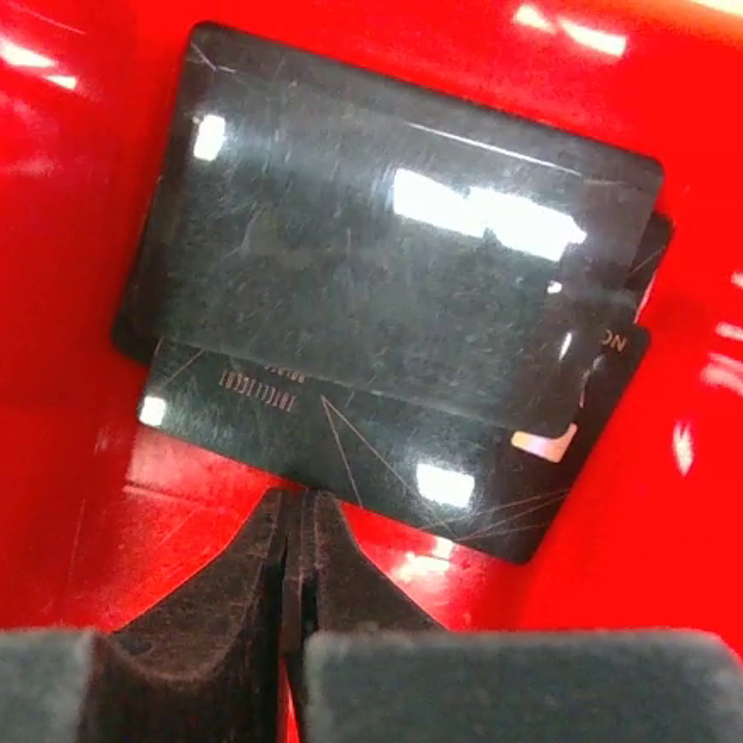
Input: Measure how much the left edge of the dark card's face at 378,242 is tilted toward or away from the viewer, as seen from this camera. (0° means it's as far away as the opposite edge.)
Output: toward by 1°
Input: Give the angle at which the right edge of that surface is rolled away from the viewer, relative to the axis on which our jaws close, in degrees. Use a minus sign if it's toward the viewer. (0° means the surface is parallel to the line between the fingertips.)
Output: -3
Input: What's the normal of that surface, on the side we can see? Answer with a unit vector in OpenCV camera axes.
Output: [0.02, 0.23, -0.97]
